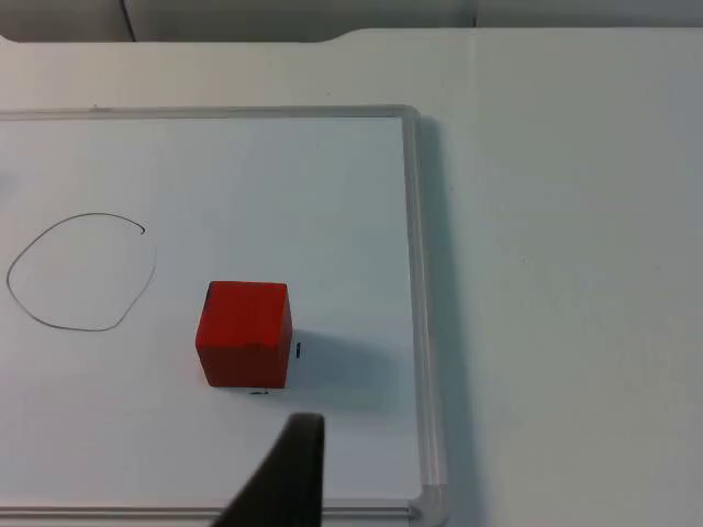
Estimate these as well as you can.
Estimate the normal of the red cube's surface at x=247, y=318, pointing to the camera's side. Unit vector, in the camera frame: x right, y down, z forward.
x=-0.02, y=-0.66, z=-0.75
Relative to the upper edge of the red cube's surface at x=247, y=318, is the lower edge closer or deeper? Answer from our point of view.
Closer
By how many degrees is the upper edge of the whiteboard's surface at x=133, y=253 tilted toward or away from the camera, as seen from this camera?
45 degrees away
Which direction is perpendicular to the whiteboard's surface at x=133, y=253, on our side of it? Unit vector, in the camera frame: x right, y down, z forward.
x=-0.02, y=-0.67, z=-0.74
